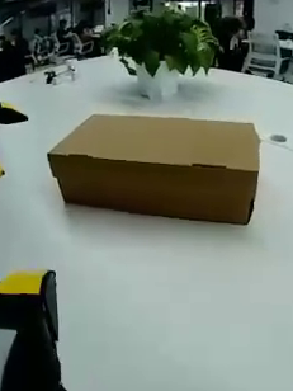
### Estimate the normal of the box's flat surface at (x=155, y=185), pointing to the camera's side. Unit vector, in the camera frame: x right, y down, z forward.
(-0.29, 0.62, -0.73)

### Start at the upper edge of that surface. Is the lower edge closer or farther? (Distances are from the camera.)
Farther

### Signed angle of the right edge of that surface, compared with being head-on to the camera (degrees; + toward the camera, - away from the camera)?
20

